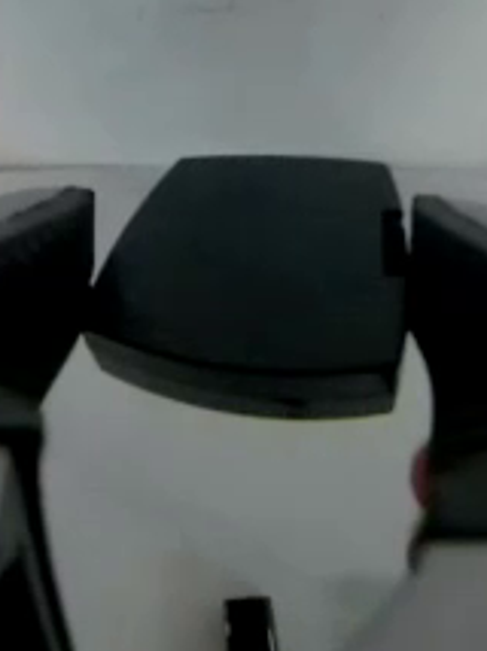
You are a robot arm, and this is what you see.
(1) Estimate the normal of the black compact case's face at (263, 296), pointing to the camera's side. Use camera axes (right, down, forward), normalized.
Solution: x=-0.01, y=-0.47, z=-0.88
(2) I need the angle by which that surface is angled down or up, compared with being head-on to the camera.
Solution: 31° up
